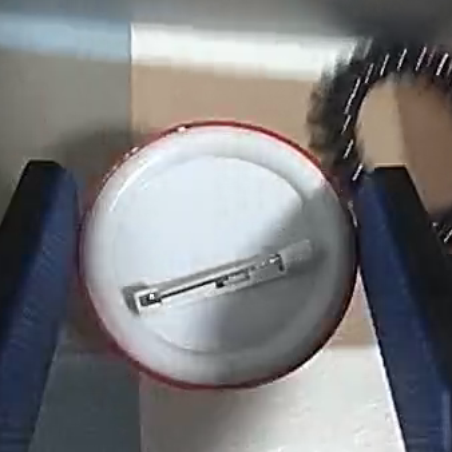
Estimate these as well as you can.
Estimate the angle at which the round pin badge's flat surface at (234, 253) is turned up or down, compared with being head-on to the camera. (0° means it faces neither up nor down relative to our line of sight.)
Up by 7°.

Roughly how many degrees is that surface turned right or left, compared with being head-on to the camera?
Right by 1°.

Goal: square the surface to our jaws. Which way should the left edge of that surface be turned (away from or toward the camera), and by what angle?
Turn it toward the camera by 1°.

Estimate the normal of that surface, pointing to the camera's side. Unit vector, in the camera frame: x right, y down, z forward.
[0.02, -0.16, -0.99]

